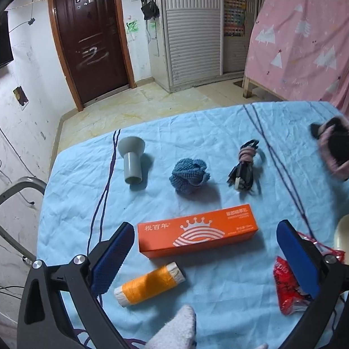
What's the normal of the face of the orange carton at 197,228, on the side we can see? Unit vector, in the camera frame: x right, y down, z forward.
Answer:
x=-0.12, y=-0.61, z=-0.78
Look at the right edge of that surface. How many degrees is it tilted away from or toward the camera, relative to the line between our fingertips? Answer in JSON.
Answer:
{"direction": "none", "degrees": 0}
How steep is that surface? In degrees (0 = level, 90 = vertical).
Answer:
1 deg
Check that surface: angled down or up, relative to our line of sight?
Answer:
Up
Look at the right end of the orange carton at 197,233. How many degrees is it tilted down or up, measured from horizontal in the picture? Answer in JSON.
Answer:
{"direction": "up", "degrees": 10}
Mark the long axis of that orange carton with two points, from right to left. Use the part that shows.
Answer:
256,219 and 137,241
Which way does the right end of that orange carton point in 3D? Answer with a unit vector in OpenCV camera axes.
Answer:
x=0.99, y=-0.15, z=-0.03
